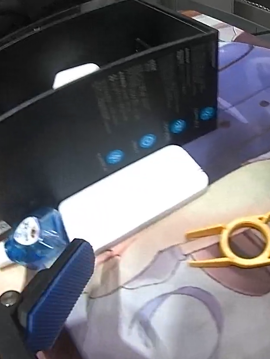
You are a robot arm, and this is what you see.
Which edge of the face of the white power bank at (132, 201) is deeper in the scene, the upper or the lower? the upper edge
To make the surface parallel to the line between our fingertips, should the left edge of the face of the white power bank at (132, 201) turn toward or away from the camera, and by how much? turn it away from the camera by 1°
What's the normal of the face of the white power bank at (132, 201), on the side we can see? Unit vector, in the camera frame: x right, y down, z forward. (-0.19, -0.56, -0.81)
